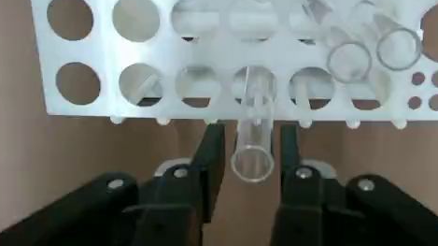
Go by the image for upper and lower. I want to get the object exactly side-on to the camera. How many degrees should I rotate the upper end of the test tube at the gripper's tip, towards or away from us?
Turn it 55 degrees towards us

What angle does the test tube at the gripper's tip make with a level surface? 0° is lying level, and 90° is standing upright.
82 degrees

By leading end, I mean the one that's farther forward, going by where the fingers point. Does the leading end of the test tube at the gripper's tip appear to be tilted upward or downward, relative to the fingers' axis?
Up

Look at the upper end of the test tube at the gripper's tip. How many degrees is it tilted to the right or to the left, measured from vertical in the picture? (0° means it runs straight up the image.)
5 degrees right

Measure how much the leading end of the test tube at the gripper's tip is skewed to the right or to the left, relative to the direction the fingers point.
0 degrees

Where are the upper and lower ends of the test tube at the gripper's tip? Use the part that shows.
(260, 66) and (251, 182)

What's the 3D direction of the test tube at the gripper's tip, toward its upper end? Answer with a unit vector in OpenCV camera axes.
[0.13, -0.59, 0.80]

